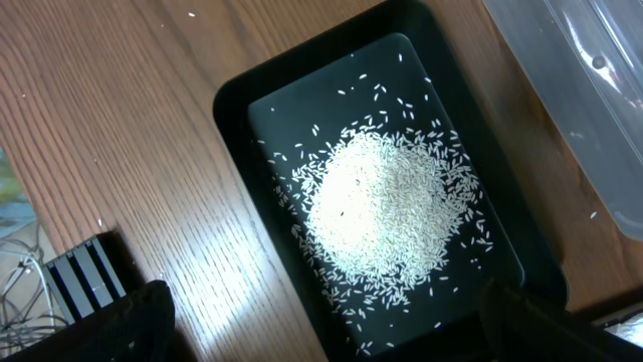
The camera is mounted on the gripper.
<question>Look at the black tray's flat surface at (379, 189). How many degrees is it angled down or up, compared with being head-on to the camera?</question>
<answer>Down by 2°</answer>
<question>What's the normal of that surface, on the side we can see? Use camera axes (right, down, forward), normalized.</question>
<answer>(-0.06, 0.00, -1.00)</answer>
